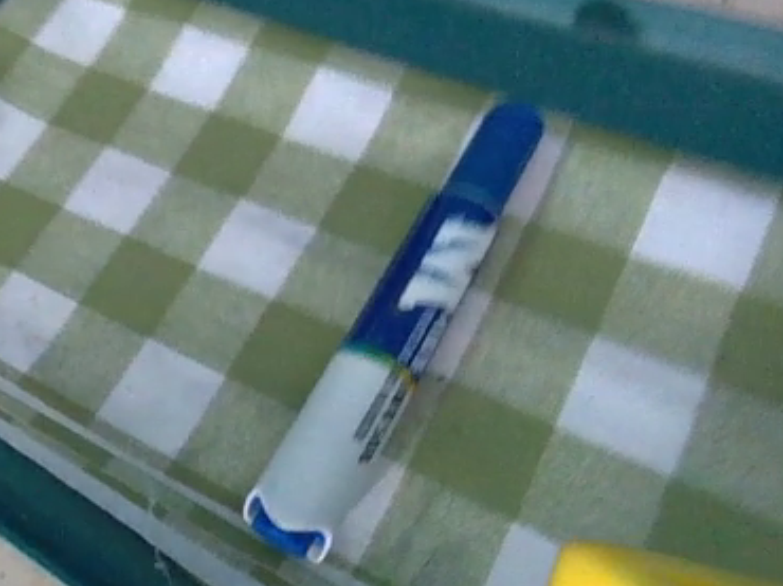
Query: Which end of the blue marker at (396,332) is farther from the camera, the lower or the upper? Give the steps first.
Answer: Ends: upper (523,104); lower (274,546)
Axis, lower to upper (right, down, forward): (0.42, -0.76, 0.50)
Result: the upper end
